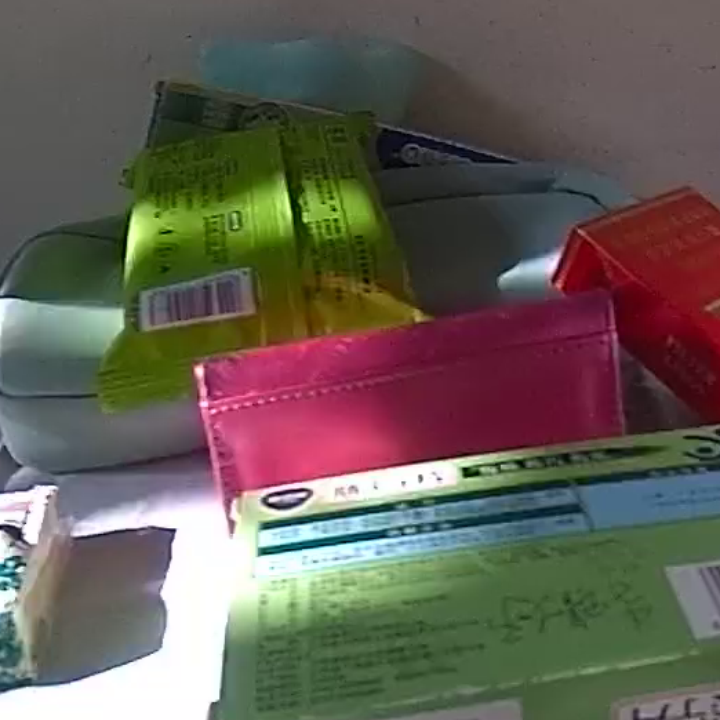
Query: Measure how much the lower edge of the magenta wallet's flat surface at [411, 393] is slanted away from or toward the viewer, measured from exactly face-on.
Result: 3° away
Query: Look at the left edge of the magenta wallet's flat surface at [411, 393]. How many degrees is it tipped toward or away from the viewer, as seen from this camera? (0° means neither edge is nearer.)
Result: 6° toward
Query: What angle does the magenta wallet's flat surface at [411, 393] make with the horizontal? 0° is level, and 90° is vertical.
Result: 69°
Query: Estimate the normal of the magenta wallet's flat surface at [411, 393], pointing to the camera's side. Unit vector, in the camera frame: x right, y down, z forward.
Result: (0.05, 0.01, -1.00)
